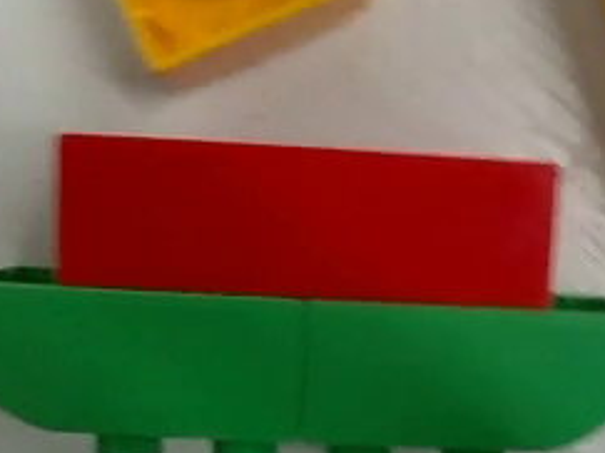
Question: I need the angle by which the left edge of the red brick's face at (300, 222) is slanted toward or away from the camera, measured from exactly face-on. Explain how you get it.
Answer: Normal (right, down, forward): x=-0.10, y=-0.01, z=-0.99
Result: 6° away from the camera

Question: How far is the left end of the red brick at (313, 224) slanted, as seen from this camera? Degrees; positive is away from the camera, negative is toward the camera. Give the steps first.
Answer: Ends: left (56, 207); right (556, 241)
Axis, right to left (right, down, forward): x=-0.99, y=-0.06, z=0.10
Result: 5

